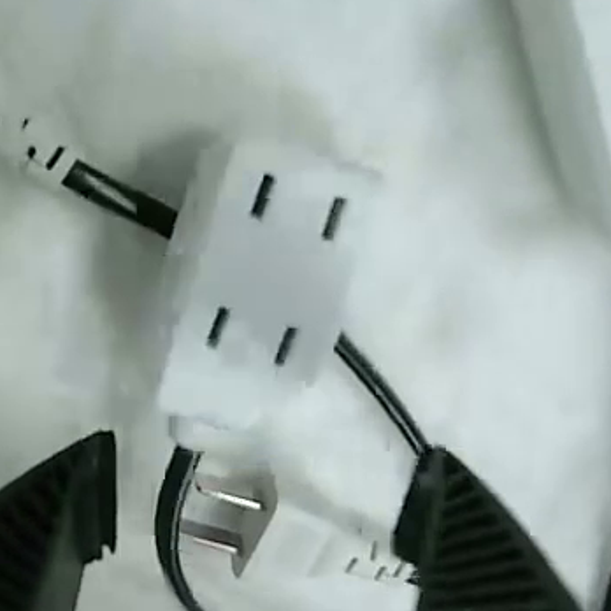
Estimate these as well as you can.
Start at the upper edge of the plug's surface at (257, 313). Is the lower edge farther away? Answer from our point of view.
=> Yes
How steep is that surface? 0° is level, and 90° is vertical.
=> 3°
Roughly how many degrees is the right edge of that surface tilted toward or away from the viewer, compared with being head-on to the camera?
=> 7° away
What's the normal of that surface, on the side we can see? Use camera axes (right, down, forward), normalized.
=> (0.16, 0.35, -0.92)
